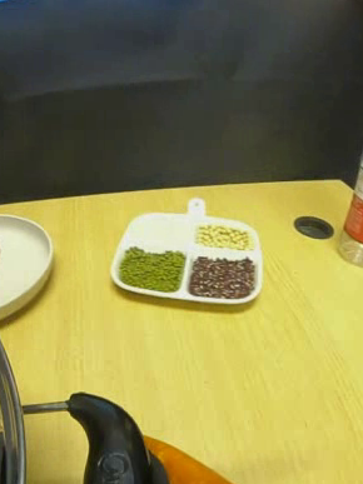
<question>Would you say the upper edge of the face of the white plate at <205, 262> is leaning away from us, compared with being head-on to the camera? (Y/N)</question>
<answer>Y</answer>
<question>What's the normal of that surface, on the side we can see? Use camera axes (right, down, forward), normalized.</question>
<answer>[0.03, -0.80, -0.60]</answer>
